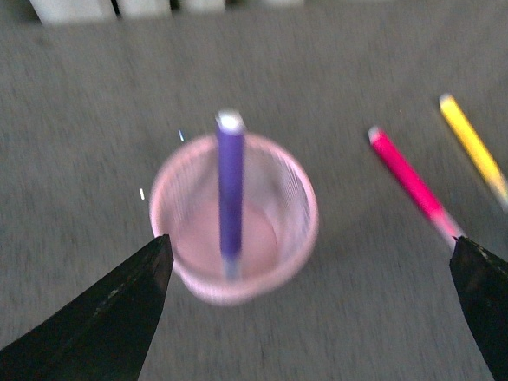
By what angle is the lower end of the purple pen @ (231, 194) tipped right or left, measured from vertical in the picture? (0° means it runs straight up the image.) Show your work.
Ends: lower (230, 280); upper (233, 110)
Result: Left by 1 degree.
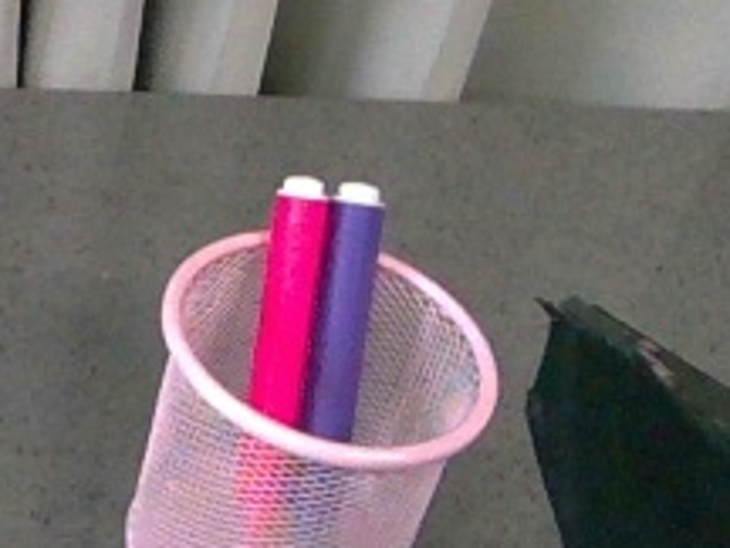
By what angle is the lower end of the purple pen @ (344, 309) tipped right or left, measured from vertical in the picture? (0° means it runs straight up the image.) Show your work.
Ends: lower (326, 438); upper (361, 183)
Result: Left by 8 degrees.
